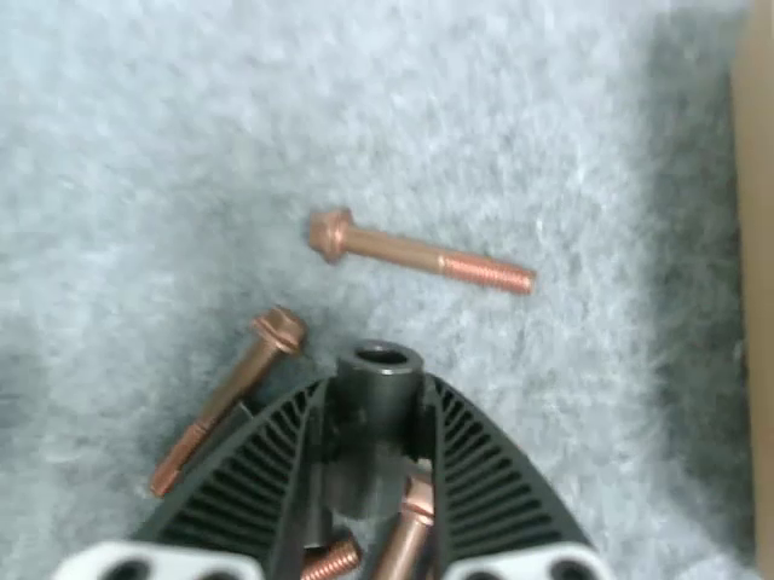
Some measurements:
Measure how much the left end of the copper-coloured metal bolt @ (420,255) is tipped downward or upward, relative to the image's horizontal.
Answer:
14° up
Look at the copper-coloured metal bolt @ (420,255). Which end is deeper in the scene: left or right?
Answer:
left
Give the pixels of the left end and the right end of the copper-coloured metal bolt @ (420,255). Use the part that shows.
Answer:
(308,227) and (533,284)
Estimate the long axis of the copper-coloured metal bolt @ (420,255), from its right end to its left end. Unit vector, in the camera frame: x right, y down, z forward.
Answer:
(-0.94, -0.25, 0.24)
